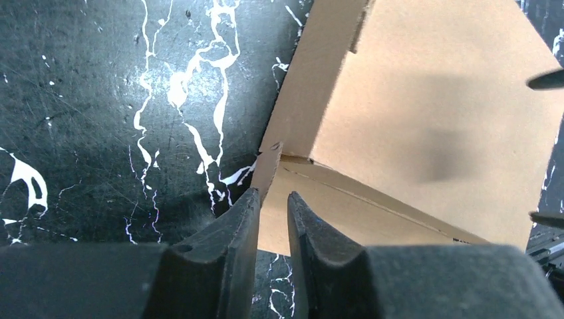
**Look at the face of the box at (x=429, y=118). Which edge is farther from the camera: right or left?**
right

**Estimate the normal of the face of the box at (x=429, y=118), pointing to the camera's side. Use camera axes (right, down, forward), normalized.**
x=0.48, y=0.08, z=-0.88

